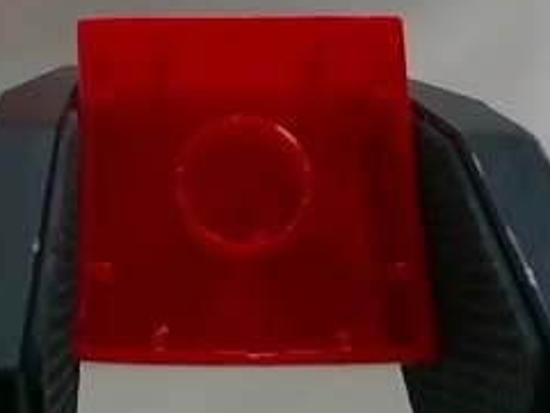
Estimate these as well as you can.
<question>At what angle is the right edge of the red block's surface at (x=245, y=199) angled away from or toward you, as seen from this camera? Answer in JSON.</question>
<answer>{"direction": "toward", "degrees": 4}</answer>
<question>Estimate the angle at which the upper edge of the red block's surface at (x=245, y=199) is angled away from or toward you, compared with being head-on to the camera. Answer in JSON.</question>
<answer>{"direction": "away", "degrees": 6}</answer>
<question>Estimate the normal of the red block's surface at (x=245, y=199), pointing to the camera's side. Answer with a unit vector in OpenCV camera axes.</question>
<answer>(-0.04, -0.09, -0.99)</answer>
